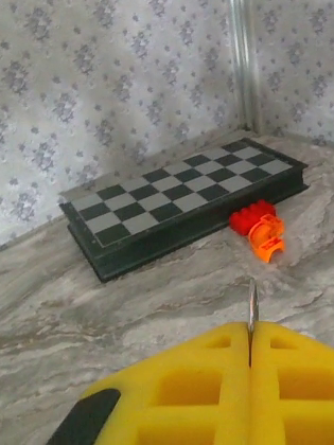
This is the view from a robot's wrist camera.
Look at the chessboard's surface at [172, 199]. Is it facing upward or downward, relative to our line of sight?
up
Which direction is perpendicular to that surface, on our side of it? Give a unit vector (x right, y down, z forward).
(-0.19, -0.83, -0.52)
